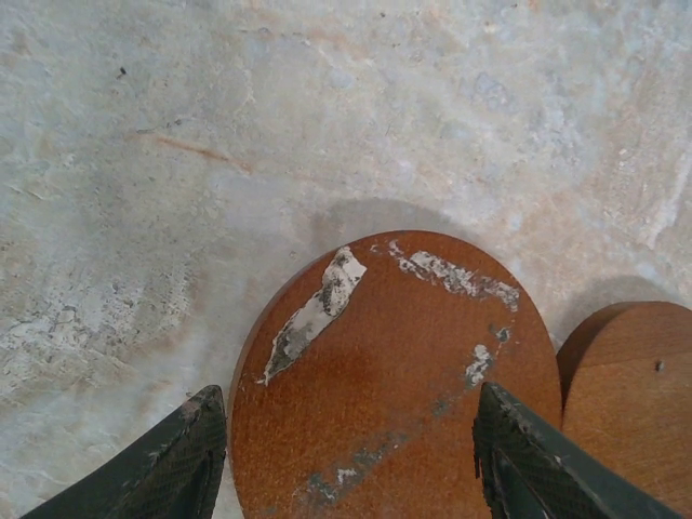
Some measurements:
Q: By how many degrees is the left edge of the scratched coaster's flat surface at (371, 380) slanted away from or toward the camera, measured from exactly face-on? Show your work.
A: Normal (right, down, forward): [0.36, -0.08, -0.93]
Result: Toward the camera by 25°.
